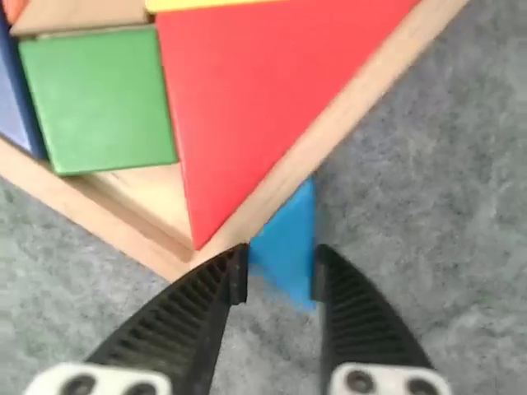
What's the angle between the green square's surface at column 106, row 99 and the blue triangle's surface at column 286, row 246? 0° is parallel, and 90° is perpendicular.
1 deg

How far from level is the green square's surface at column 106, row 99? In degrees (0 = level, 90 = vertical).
2 deg

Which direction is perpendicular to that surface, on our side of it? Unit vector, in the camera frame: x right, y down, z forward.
(-0.01, 0.32, -0.95)

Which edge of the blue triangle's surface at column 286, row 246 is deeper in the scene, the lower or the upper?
Lower

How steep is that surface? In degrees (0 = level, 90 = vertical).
3 deg

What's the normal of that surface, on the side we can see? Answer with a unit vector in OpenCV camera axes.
(-0.01, 0.33, -0.94)

